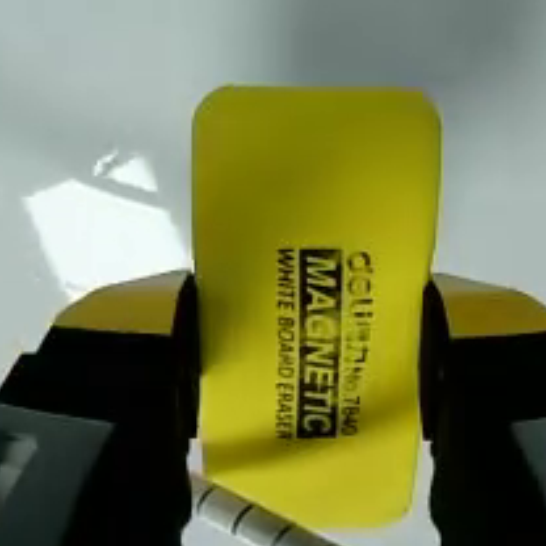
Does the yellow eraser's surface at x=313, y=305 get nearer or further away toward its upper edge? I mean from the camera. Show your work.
Normal (right, down, forward): x=-0.06, y=0.30, z=-0.95
Result: Nearer.
